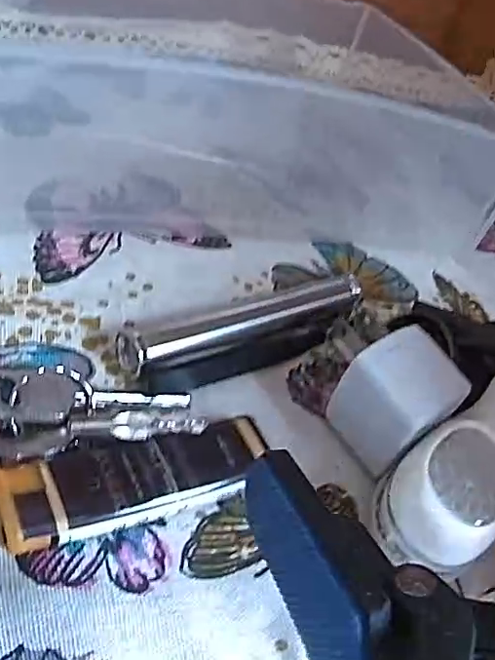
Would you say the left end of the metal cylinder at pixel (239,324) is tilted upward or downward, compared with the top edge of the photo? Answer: downward
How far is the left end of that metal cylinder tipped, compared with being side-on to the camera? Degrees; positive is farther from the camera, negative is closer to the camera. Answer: -38
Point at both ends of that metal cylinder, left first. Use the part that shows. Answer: (117,359) and (360,287)
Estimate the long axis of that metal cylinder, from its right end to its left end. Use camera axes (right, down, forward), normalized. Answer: (-0.77, 0.23, -0.59)
